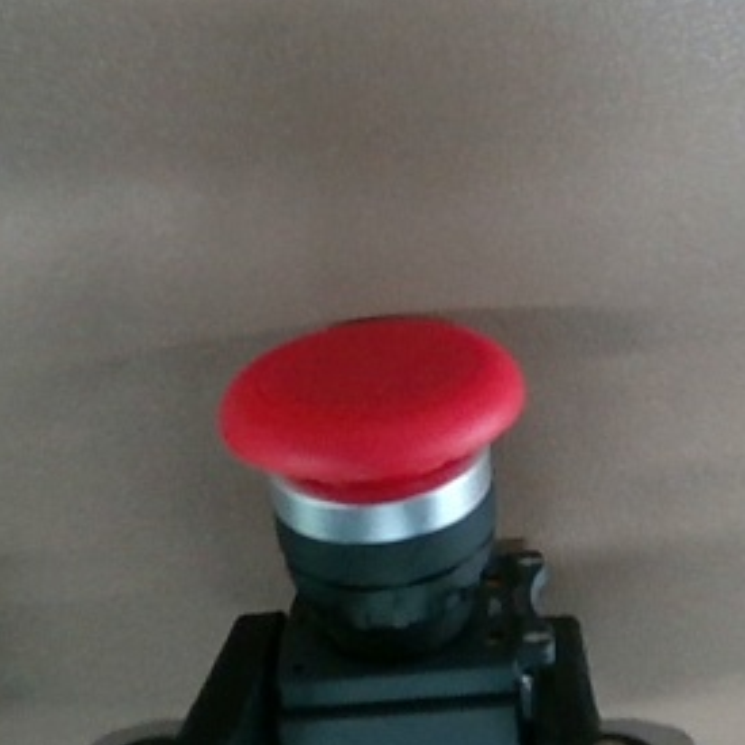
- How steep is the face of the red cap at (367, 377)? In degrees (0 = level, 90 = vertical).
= 77°
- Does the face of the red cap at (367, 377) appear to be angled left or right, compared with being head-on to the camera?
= Left
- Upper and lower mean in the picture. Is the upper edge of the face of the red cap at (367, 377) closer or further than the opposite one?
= Further
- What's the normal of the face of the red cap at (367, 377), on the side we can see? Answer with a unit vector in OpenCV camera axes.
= [-0.09, -0.83, -0.55]
